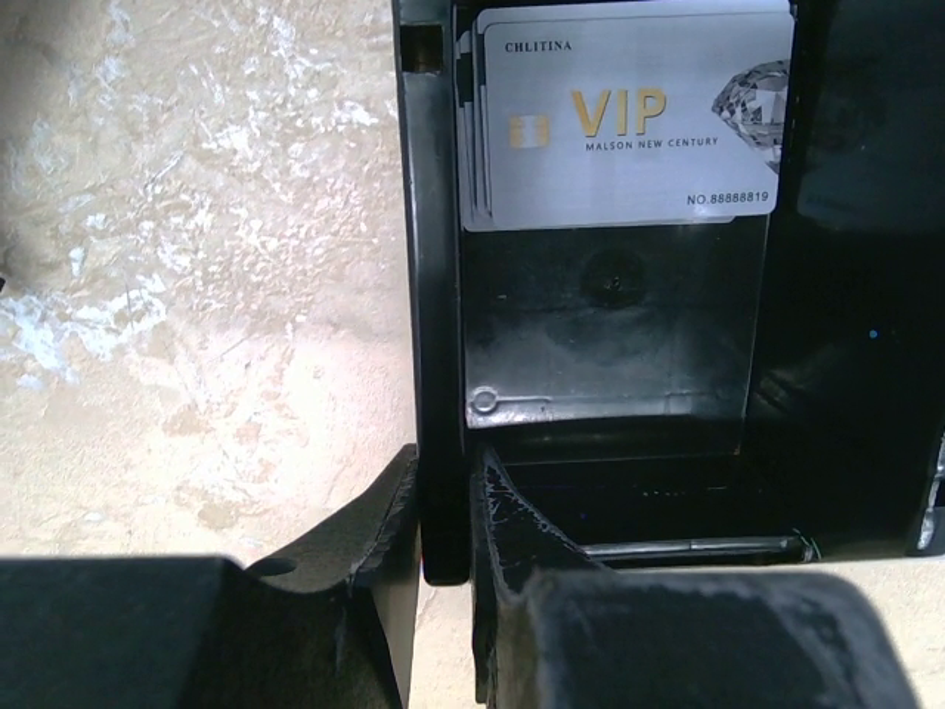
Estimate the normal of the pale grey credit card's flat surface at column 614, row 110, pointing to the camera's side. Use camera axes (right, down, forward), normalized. x=0.05, y=0.36, z=-0.93
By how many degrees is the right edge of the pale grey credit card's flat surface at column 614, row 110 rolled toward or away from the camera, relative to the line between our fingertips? 3 deg away
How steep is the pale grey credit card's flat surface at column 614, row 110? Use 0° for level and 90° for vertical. 3 deg
